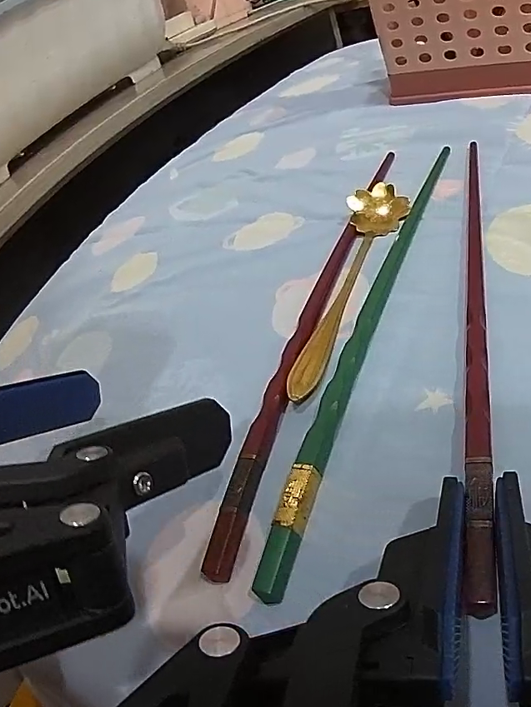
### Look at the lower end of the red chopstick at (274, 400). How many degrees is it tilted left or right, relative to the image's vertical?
21° left

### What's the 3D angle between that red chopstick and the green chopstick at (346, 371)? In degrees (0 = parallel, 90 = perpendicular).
4°

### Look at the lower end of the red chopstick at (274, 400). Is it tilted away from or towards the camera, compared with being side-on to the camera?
Towards the camera

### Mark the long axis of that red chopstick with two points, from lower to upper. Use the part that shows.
(212, 582) and (352, 224)

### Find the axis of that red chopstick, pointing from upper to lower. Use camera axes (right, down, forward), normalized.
x=-0.34, y=0.72, z=-0.60

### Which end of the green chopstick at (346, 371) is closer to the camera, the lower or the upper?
The lower end

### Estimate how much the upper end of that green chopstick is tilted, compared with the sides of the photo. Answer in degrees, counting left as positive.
-22

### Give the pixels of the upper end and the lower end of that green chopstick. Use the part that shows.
(447, 147) and (263, 602)

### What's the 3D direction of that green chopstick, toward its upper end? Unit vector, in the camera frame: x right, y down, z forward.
x=0.40, y=-0.73, z=0.56

